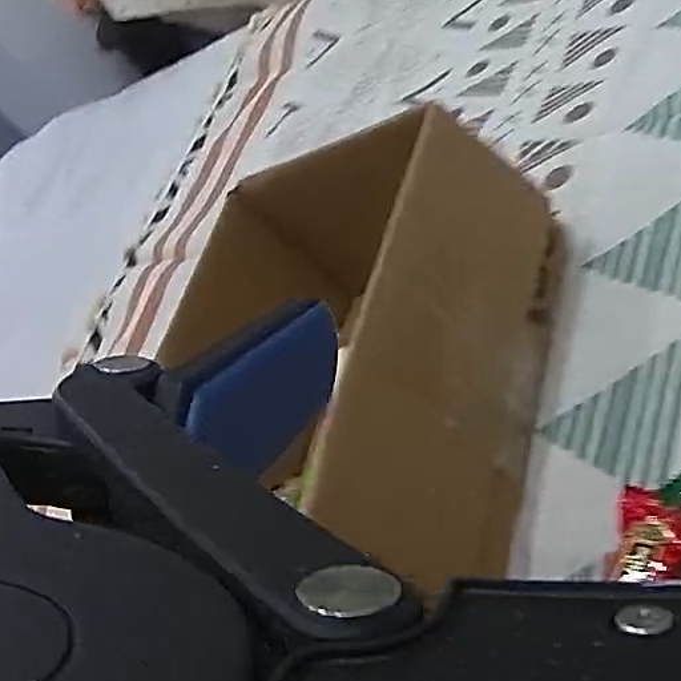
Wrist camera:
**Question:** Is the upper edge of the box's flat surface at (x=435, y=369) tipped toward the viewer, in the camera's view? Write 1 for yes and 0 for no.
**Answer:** 0

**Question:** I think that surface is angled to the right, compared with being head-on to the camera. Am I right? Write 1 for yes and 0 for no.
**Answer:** 1

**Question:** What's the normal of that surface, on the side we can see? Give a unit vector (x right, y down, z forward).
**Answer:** [0.60, -0.20, -0.77]

